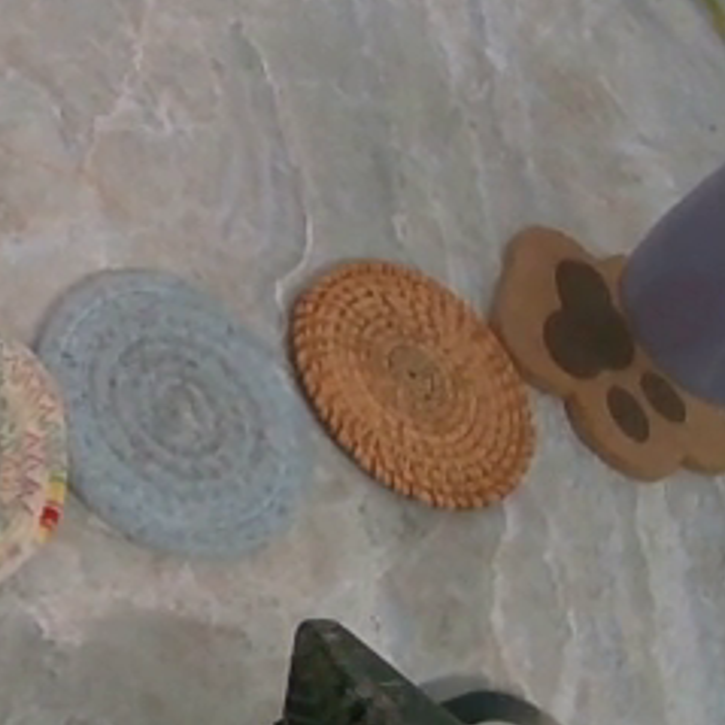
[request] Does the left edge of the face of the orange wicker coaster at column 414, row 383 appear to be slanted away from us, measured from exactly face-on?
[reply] No
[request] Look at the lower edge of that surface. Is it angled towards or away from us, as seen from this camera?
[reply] Towards
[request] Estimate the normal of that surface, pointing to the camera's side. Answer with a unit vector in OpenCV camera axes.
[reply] (0.57, -0.47, -0.67)
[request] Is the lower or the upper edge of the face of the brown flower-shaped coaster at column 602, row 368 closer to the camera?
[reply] Lower
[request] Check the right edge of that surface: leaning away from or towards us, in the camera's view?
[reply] Away
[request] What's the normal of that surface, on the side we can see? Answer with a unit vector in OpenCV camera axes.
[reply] (0.56, -0.47, -0.68)
